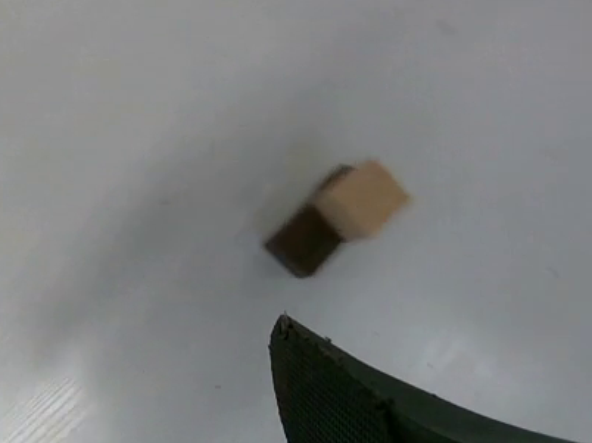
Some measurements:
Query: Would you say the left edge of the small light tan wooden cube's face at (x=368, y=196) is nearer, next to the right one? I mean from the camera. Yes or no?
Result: Yes.
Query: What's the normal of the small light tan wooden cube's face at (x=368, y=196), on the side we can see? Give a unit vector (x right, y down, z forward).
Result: [0.28, -0.19, -0.94]
